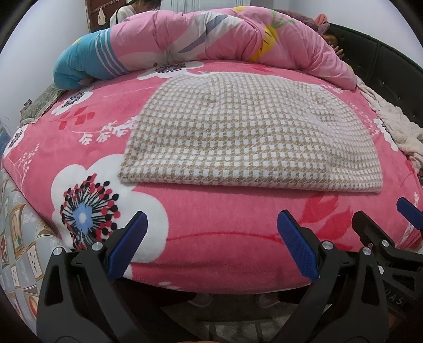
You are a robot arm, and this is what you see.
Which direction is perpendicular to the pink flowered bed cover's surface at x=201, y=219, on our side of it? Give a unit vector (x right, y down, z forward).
x=-0.01, y=-0.40, z=-0.92

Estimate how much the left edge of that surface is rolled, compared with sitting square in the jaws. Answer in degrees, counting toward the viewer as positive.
-1

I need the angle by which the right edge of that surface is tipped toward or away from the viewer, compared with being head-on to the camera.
4 degrees toward.

